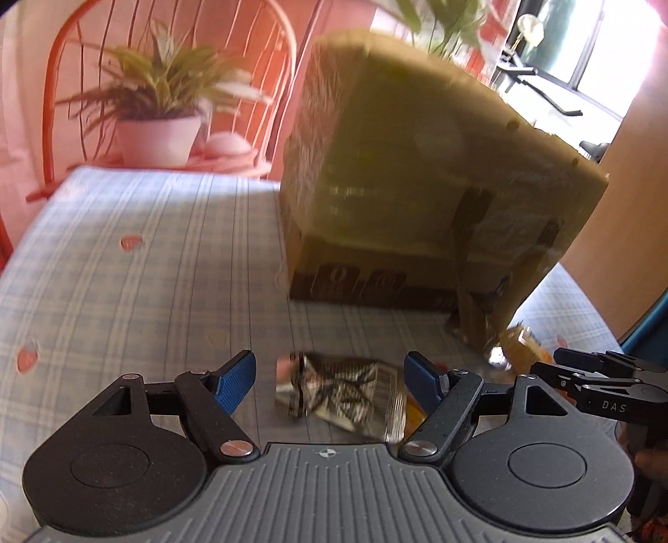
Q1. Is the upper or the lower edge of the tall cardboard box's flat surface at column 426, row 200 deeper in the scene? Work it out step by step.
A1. Normal (right, down, forward): [0.11, 0.71, -0.69]
Result: Lower.

